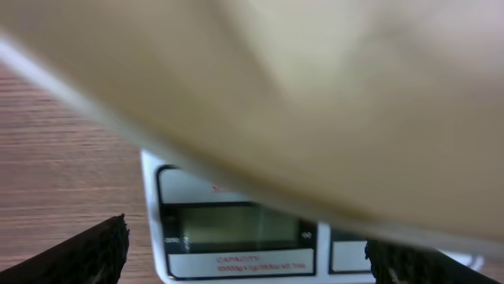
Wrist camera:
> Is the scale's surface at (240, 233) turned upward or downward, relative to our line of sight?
down
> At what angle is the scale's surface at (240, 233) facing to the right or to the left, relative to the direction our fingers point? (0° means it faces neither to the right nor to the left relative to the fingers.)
right by 2°
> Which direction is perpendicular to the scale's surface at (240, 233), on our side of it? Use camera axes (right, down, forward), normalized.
[0.02, 0.21, -0.98]
